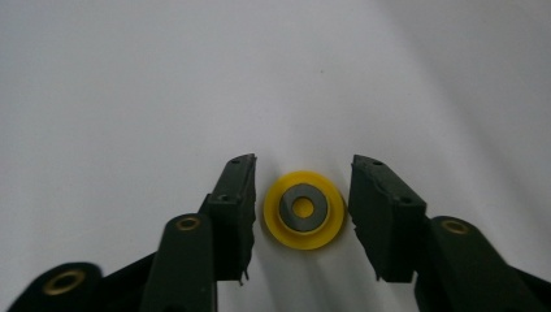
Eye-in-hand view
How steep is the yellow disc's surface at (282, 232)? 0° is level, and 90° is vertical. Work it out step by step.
Normal (right, down, forward): (-0.05, -0.38, -0.92)
Up: (-0.05, -0.39, -0.92)
Result: 0°

